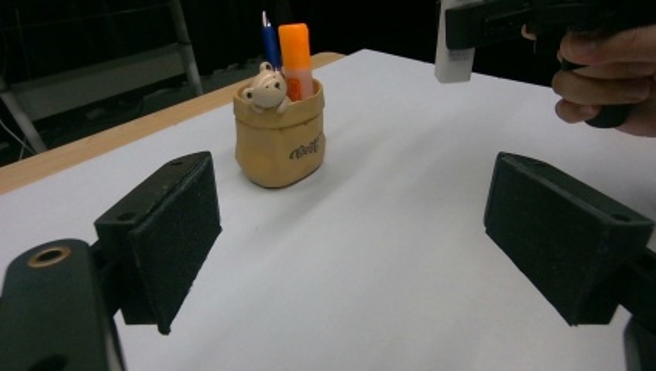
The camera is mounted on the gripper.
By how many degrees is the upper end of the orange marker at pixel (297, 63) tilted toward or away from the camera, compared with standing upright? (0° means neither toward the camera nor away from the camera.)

16 degrees away

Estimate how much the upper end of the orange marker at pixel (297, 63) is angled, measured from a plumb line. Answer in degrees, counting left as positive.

5

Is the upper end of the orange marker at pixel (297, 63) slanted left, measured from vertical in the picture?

Yes

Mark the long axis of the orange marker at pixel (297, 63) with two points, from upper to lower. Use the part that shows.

(291, 23) and (302, 100)

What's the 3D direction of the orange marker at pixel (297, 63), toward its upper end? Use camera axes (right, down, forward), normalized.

x=-0.12, y=-0.92, z=-0.37

